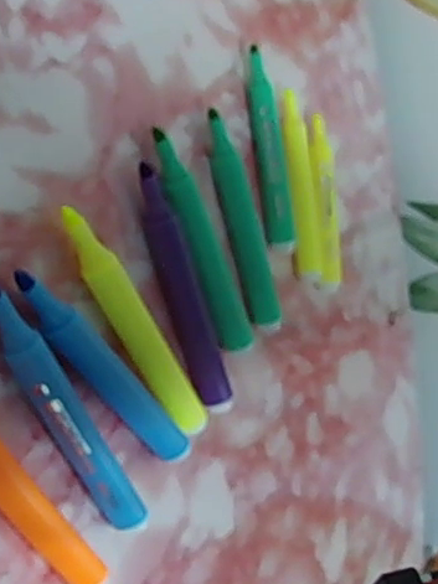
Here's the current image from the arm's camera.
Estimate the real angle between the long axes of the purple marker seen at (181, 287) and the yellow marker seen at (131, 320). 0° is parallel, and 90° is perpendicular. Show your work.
Ends: upper (141, 163); lower (219, 411)
Axis, lower to upper (right, down, forward): (-0.28, -0.92, -0.27)
Other ends: upper (63, 208); lower (199, 432)
Other axis, lower to upper: (-0.40, -0.76, -0.51)
Result: 18°.
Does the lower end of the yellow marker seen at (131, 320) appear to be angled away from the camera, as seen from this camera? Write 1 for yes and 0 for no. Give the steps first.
Ends: lower (199, 432); upper (63, 208)
Axis, upper to lower (right, down, forward): (0.40, 0.76, 0.51)
Result: 1
